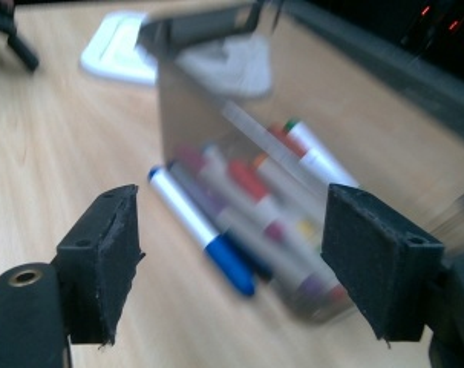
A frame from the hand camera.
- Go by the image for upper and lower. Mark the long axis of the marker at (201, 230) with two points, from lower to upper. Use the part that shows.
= (254, 292) and (151, 169)
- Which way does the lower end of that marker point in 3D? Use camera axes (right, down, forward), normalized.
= [0.63, 0.63, -0.45]
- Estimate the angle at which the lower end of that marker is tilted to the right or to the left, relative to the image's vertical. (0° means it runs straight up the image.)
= 40 degrees right
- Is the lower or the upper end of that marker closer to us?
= Lower
